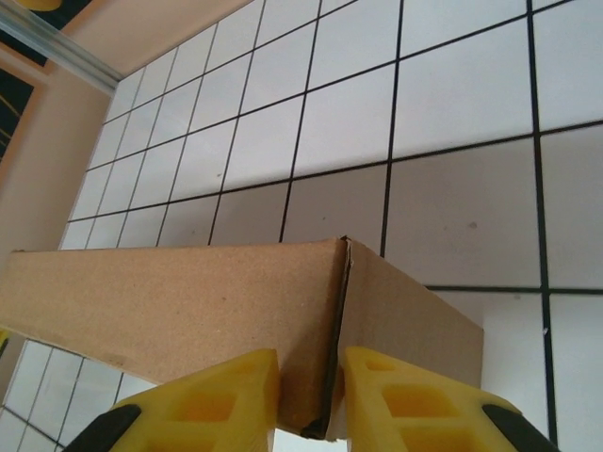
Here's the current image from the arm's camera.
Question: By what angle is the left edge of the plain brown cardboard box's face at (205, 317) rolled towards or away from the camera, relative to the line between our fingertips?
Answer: 34 deg away from the camera

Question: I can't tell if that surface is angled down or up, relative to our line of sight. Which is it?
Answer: up

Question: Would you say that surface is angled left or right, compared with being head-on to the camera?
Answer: left

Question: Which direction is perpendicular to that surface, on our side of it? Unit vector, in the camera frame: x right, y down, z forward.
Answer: (-0.57, -0.37, -0.74)

